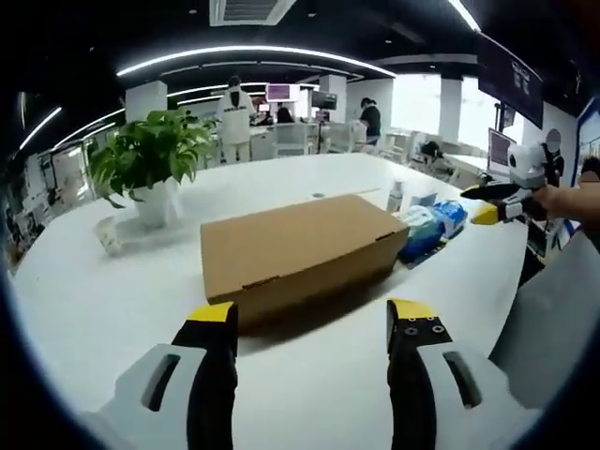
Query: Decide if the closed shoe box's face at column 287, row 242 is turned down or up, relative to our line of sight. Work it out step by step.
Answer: Normal (right, down, forward): (-0.01, -0.84, -0.54)
Result: Up.
